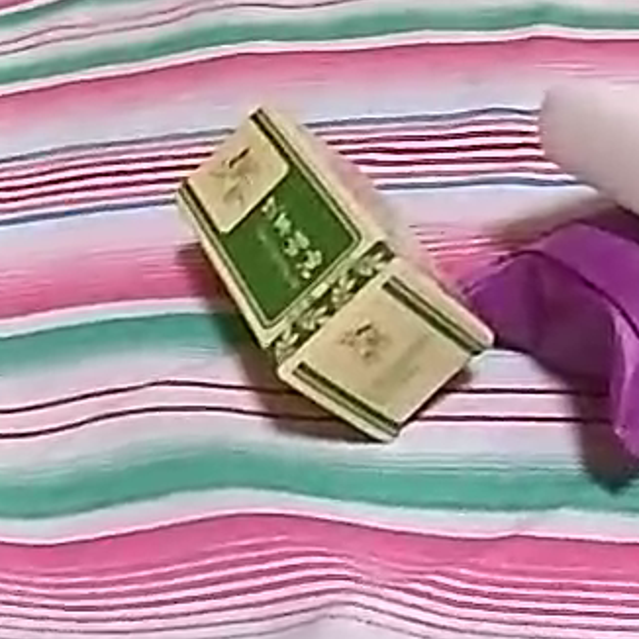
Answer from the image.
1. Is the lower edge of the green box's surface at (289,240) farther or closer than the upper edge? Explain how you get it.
Normal (right, down, forward): (-0.63, -0.44, -0.64)
Result: closer
